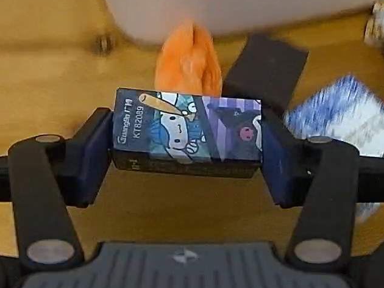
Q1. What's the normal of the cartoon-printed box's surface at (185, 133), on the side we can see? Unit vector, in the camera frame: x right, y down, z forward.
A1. [0.10, -0.43, -0.90]

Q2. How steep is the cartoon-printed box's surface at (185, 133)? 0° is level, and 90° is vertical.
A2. 6°

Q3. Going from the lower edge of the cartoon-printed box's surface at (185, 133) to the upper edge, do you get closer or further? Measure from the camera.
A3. further

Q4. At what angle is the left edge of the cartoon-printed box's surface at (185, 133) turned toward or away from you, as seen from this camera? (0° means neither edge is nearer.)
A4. toward me by 6°

